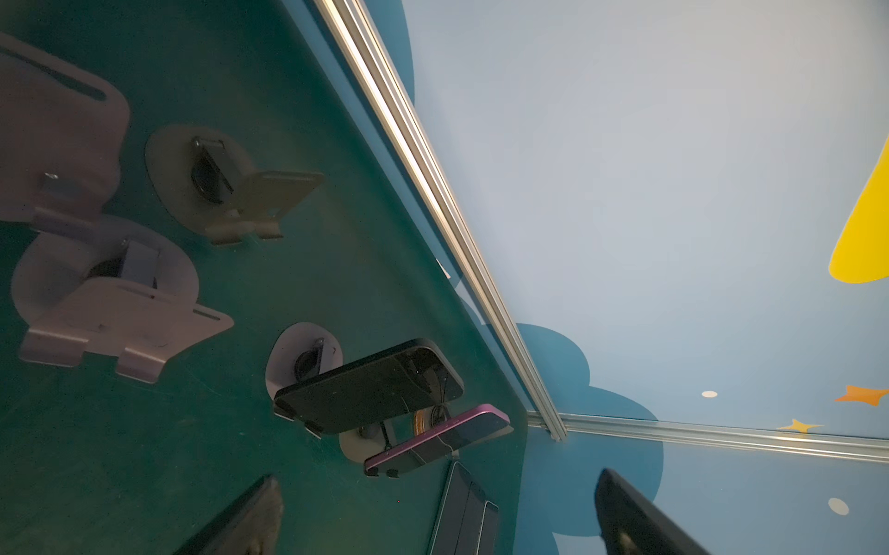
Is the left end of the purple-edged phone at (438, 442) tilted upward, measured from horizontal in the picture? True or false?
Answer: false
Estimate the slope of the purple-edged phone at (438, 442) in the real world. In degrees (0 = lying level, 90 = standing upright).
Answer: 63 deg
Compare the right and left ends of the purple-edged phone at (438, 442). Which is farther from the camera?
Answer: left
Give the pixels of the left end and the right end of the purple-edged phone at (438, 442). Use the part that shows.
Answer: (365, 475) and (506, 411)
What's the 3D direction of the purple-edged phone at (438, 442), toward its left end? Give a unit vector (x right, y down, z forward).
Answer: (-0.86, 0.48, 0.19)
